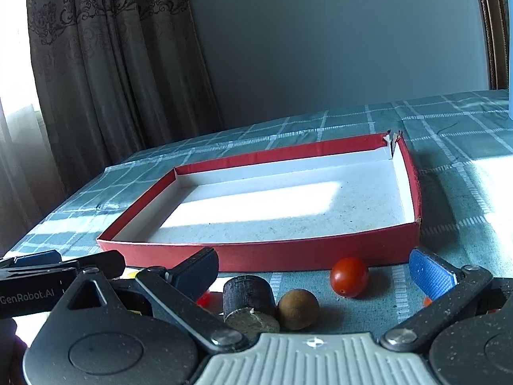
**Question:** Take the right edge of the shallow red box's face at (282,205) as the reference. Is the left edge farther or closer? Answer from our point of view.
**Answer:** Farther.

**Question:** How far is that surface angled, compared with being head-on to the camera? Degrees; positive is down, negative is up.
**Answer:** -59

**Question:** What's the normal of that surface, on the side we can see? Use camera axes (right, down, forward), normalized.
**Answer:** x=-0.28, y=-0.85, z=-0.44

